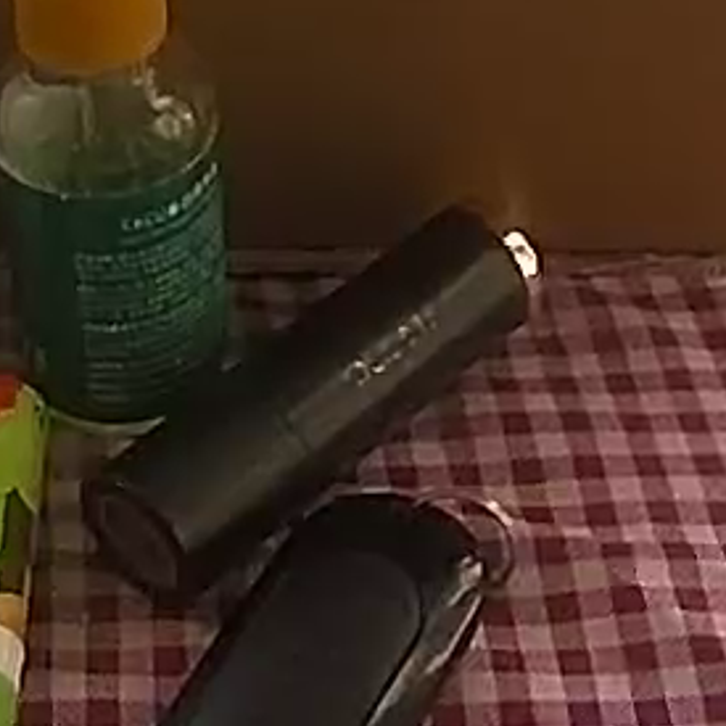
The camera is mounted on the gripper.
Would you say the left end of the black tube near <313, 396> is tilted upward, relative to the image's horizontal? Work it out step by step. Ends: left <107, 560>; right <518, 230>
Result: no
